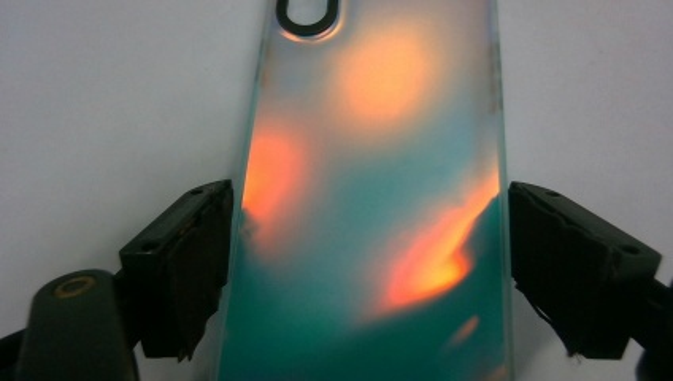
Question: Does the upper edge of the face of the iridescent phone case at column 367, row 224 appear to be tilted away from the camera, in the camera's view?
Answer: yes

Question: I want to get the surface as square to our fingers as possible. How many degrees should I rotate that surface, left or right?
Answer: turn it left by 1°

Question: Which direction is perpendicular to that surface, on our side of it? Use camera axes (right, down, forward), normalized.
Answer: [0.01, -0.25, -0.97]

